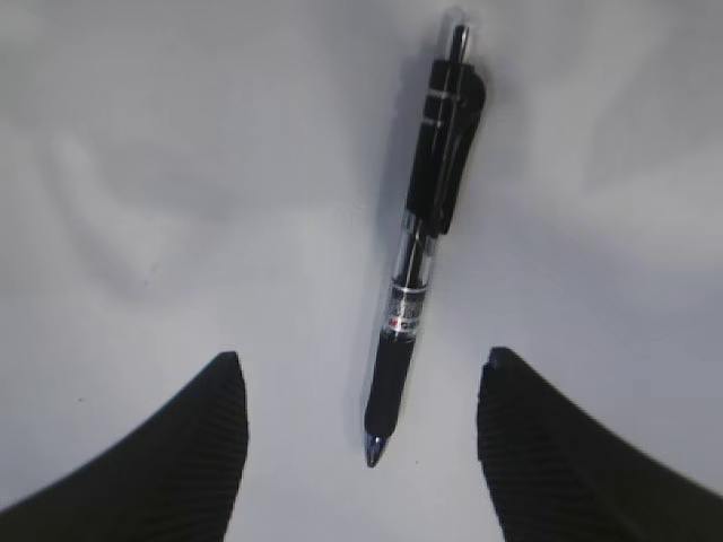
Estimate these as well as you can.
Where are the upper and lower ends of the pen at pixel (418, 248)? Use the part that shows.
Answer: (470, 25) and (369, 466)
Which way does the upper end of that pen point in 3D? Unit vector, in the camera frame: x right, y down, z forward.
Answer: (0.17, -0.90, -0.41)
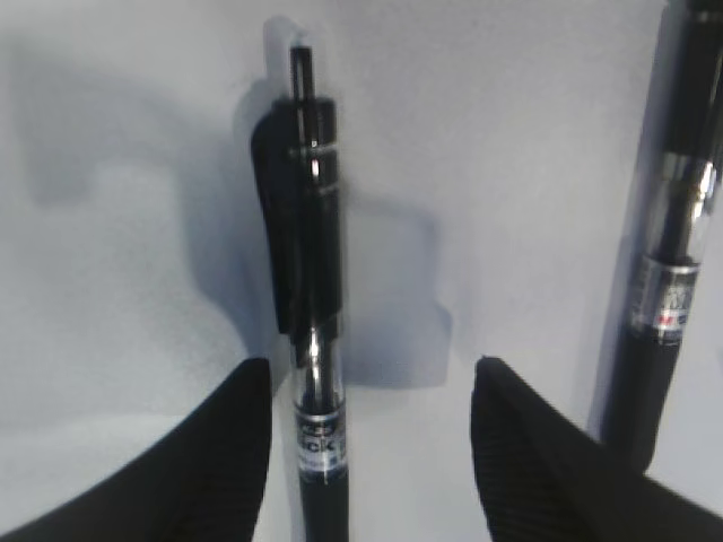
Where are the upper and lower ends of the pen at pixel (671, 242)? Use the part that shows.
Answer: (717, 1) and (627, 466)
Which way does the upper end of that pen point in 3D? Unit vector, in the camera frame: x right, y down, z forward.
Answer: (-0.02, -0.91, -0.40)
